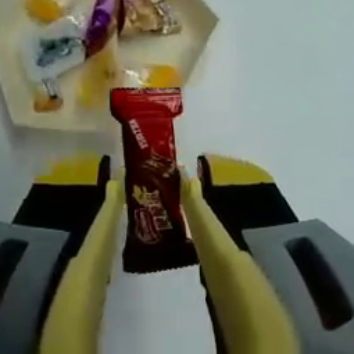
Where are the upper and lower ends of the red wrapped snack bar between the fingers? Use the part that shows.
(140, 87) and (162, 271)
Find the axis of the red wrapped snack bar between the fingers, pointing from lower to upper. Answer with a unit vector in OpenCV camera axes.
[-0.14, -0.99, 0.06]
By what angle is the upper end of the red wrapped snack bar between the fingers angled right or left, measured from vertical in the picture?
Left by 7 degrees.
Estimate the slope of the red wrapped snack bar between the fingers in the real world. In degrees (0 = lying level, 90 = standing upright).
1 degree.
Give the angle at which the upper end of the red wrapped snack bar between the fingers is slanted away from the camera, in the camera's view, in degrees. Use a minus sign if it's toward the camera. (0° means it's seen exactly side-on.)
4
